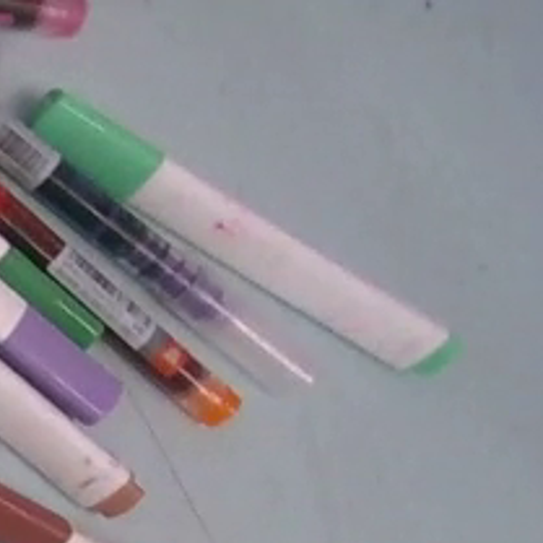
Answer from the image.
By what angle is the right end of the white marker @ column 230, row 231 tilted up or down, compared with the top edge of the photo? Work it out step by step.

Ends: right column 446, row 364; left column 36, row 110
Result: Down by 32°.

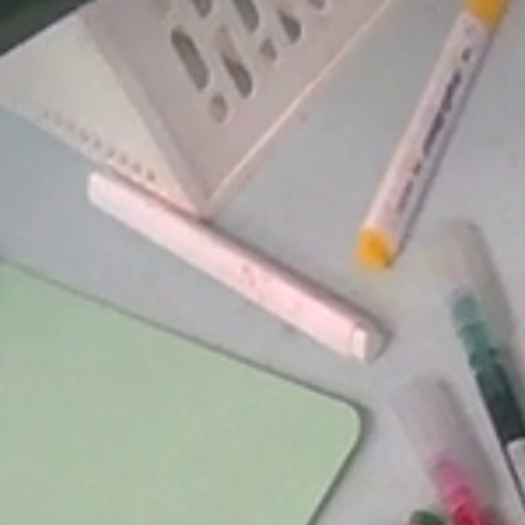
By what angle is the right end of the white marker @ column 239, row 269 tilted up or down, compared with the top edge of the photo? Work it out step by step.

Ends: right column 381, row 352; left column 88, row 181
Result: Down by 30°.

